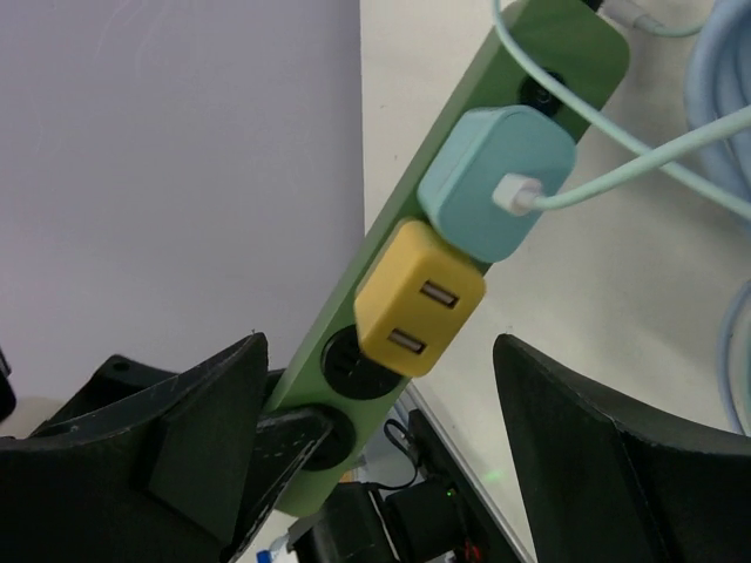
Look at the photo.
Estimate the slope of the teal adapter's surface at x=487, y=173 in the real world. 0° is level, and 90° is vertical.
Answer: 68°
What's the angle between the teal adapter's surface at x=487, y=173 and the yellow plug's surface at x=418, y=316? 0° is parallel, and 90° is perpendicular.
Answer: 7°
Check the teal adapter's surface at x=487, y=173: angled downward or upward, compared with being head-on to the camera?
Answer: down
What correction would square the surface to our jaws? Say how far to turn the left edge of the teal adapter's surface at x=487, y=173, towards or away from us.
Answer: turn it 1° away from us
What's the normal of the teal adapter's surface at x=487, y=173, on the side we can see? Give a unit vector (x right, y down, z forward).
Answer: (0.00, 0.36, -0.93)
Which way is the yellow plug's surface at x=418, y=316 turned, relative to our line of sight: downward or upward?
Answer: down
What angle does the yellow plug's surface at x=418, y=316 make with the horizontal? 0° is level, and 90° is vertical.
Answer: 65°
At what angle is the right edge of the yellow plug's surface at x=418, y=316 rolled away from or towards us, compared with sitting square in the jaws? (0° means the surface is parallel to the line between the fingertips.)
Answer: 1° towards
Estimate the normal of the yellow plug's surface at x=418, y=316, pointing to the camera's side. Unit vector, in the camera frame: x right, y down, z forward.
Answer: (-0.04, 0.46, -0.89)
